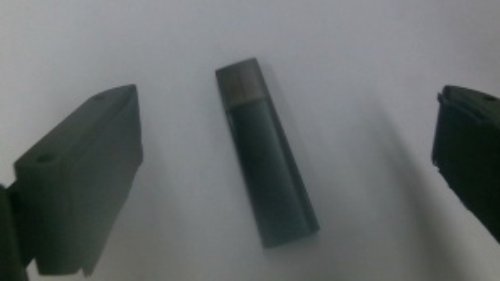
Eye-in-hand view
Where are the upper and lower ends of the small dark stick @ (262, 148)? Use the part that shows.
(234, 63) and (293, 241)
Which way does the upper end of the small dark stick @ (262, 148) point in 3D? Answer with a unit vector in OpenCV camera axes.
(-0.31, -0.94, 0.16)
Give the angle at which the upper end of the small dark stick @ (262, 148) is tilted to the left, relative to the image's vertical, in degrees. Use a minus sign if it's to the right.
18
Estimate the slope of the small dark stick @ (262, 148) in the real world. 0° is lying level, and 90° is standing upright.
1°
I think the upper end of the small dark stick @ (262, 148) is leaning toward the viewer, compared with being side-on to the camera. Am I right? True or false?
False
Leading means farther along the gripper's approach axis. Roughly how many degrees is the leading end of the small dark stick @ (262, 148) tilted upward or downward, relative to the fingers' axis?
53° up
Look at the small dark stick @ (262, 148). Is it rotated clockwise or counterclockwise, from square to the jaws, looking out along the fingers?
CCW
